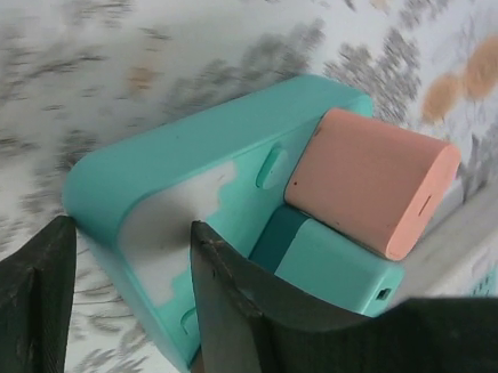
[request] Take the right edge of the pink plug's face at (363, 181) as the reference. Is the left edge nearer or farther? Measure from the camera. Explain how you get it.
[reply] Normal (right, down, forward): [-0.46, -0.15, -0.87]
Result: farther
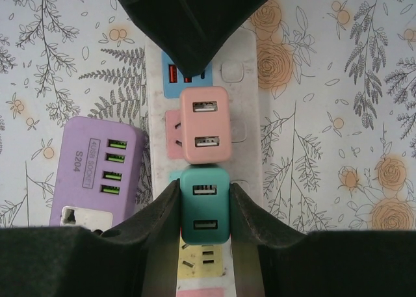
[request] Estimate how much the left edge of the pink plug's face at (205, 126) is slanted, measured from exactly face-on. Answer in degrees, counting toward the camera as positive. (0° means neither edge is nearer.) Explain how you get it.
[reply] Normal (right, down, forward): [0.06, -0.05, -1.00]
Result: 3
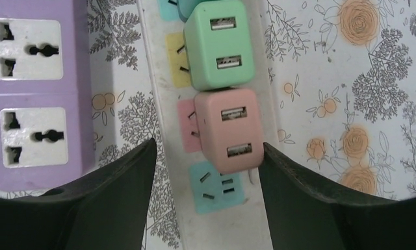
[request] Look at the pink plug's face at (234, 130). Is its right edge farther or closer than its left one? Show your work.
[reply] Normal (right, down, forward): [0.16, 0.11, -0.98]
Result: farther
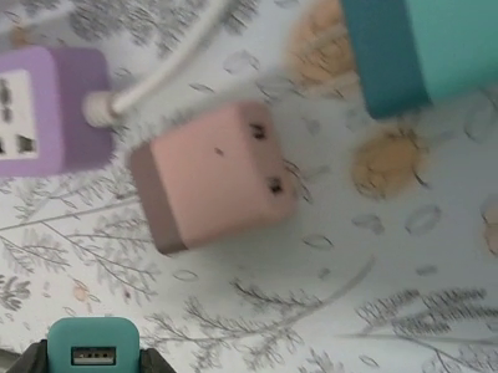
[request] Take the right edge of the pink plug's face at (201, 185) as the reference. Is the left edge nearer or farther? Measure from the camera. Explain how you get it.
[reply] Normal (right, down, forward): [-0.35, 0.11, -0.93]
Result: farther
